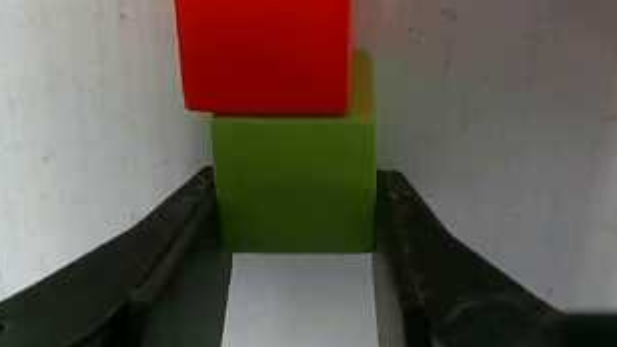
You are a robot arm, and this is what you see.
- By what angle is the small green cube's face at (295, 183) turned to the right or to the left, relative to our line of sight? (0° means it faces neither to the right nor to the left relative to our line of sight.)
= Left by 5°
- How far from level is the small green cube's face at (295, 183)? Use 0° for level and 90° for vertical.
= 1°
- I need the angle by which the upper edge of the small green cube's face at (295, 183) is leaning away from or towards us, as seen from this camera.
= Towards by 32°
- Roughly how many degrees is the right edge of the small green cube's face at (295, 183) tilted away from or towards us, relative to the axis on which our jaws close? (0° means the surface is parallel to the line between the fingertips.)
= Towards by 2°
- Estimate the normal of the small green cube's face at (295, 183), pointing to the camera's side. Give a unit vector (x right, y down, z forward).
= [-0.06, 0.52, -0.85]
